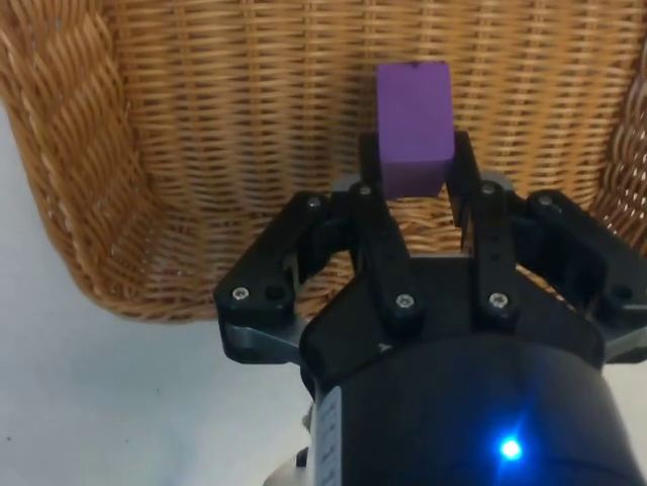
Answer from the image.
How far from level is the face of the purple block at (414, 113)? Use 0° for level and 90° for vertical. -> 61 degrees
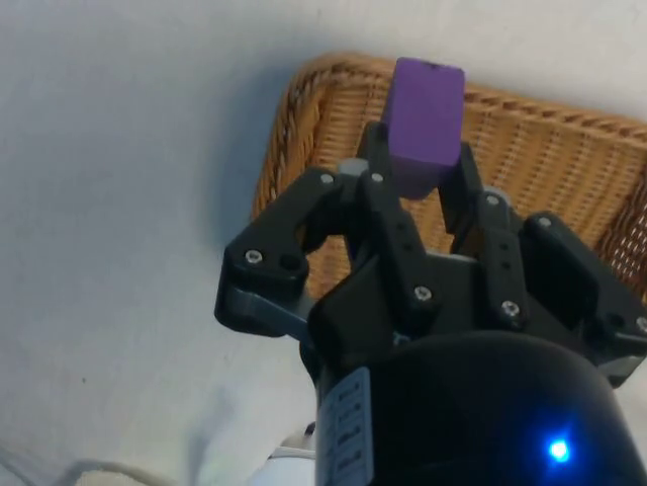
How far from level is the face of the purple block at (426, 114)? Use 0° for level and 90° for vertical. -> 59 degrees
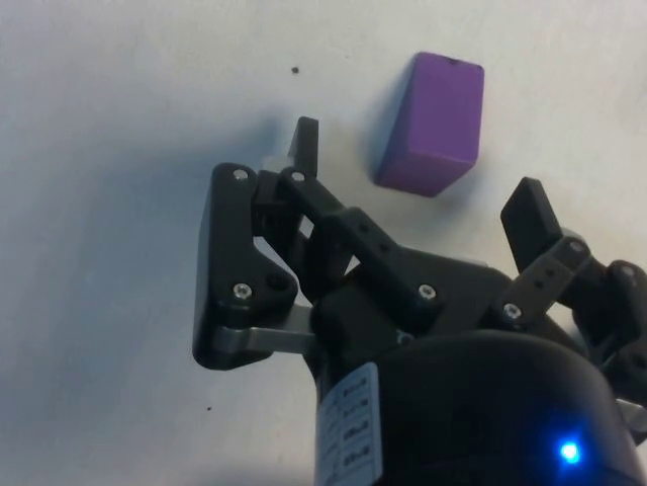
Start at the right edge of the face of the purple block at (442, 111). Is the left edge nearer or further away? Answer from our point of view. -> nearer
